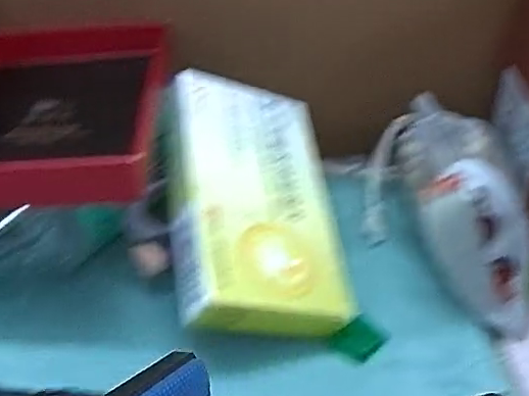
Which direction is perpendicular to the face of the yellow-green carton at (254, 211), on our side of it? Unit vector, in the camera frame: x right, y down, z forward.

x=0.45, y=-0.58, z=-0.68

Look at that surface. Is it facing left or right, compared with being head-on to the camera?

right

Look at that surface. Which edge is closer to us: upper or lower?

the lower edge

